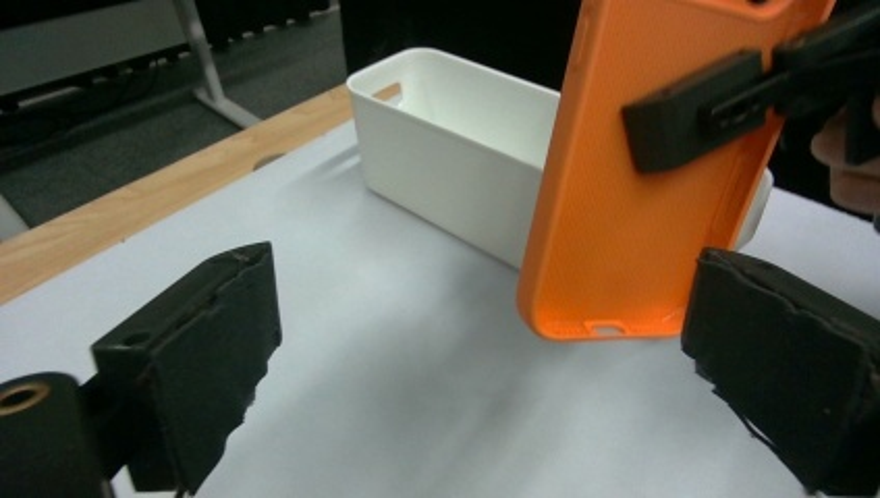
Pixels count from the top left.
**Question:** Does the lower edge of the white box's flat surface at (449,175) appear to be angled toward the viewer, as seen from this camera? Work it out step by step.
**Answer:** Normal (right, down, forward): x=-0.60, y=0.59, z=-0.55
Result: No

